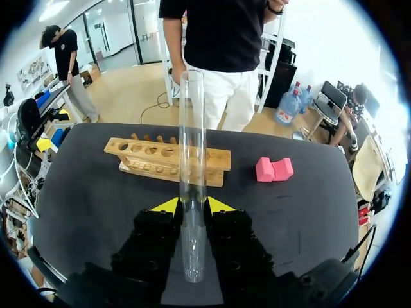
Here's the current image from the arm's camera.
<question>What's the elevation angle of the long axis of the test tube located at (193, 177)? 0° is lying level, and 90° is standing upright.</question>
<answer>26°</answer>
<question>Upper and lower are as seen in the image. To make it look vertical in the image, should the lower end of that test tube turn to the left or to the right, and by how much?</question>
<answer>0°</answer>
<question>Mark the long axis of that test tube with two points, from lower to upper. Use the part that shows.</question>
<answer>(194, 282) and (193, 70)</answer>
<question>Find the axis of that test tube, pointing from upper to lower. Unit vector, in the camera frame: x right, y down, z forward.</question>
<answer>[0.02, 0.99, -0.14]</answer>
